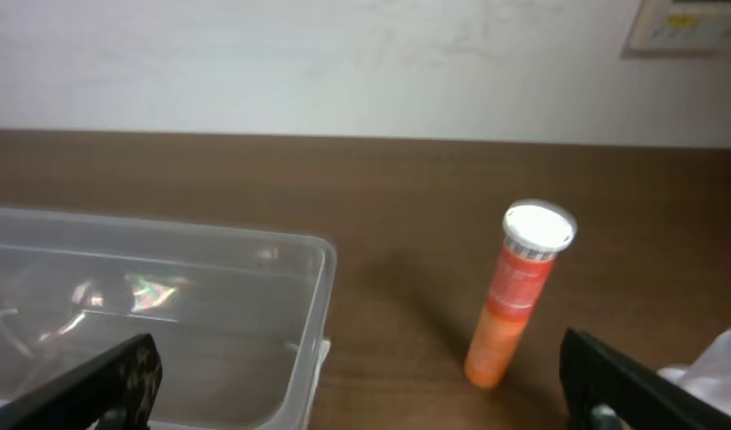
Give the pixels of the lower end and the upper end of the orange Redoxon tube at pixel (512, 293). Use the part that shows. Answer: (477, 385) and (547, 202)
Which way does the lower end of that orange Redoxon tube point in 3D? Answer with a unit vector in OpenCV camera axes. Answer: [-0.03, 0.80, 0.59]
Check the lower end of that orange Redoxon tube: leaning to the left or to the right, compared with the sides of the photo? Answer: to the left
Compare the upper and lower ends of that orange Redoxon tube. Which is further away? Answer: the lower end
